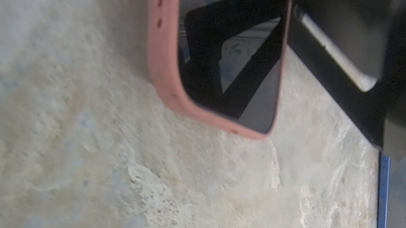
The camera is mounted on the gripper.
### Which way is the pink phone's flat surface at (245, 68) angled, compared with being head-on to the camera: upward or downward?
Up

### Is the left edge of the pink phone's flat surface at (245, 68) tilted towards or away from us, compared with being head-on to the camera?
Towards

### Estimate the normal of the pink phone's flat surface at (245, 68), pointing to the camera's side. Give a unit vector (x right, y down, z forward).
[0.61, -0.13, -0.78]

